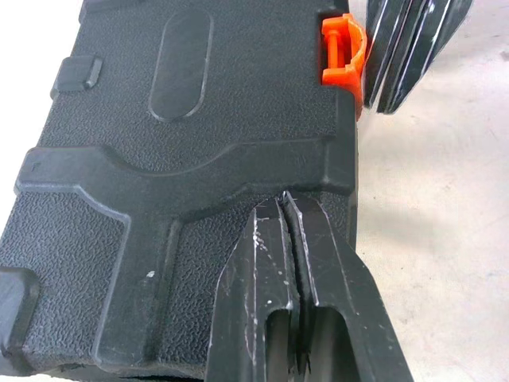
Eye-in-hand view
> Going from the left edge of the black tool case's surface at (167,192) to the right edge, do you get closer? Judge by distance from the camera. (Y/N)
Y
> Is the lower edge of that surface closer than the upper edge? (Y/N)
Y
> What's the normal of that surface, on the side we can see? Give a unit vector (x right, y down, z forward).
(-0.19, -0.42, -0.89)
